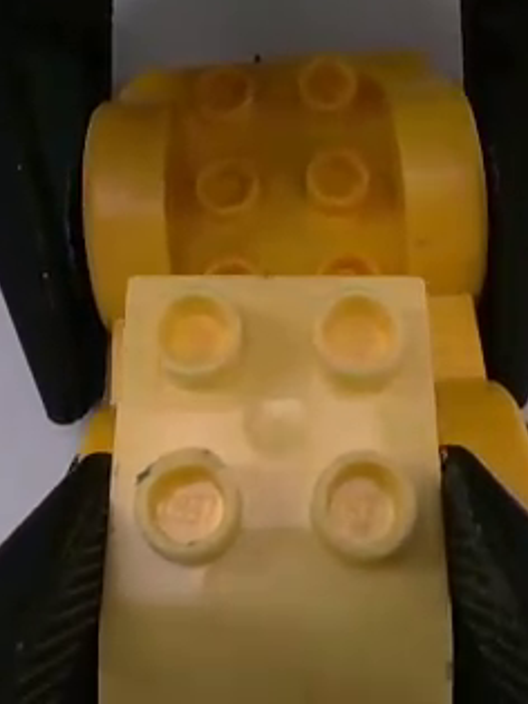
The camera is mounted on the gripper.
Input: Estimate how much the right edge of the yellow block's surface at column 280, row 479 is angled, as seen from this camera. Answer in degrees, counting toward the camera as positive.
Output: -1
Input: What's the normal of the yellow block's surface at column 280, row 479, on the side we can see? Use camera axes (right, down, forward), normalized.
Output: x=0.00, y=-0.26, z=-0.97
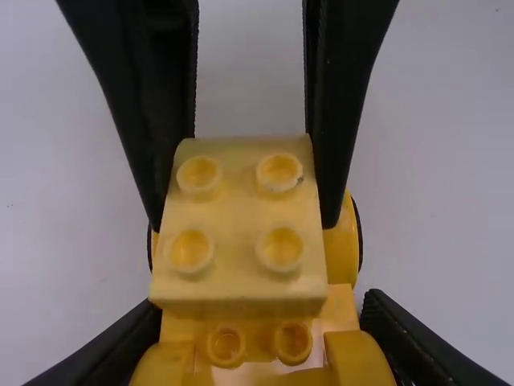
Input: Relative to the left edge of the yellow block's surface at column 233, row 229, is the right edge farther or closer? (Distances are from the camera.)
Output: closer
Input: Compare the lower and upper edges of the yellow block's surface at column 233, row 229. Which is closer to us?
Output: the lower edge
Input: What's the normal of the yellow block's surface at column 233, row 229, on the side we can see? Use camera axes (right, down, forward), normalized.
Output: x=-0.10, y=-0.34, z=-0.94
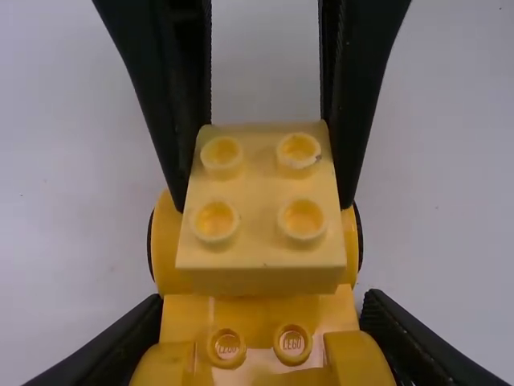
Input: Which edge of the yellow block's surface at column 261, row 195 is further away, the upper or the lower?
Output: the upper edge
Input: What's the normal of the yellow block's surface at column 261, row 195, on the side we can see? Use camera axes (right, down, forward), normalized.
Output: x=-0.09, y=-0.51, z=-0.85
